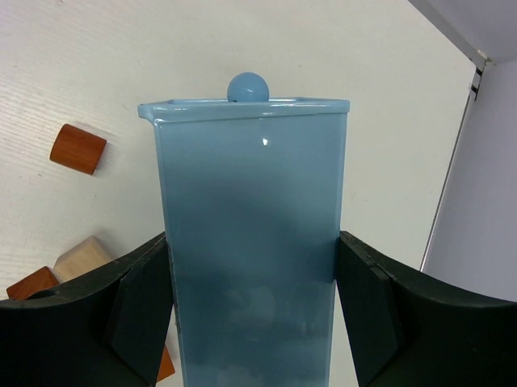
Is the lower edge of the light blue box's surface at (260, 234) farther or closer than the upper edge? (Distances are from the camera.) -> farther
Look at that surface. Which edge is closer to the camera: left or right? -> left
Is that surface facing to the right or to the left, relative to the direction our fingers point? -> right
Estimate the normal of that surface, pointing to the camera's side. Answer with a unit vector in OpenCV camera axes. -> x=0.19, y=0.26, z=-0.95
